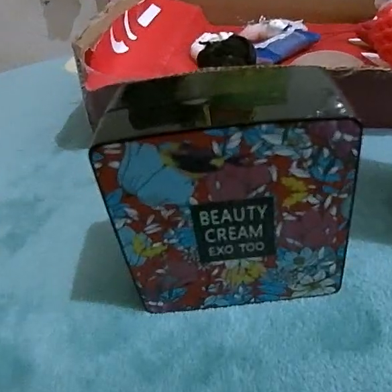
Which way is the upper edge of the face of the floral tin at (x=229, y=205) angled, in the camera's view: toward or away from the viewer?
toward the viewer
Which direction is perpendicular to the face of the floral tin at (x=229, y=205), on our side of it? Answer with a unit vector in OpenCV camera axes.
[-0.02, 0.58, -0.82]
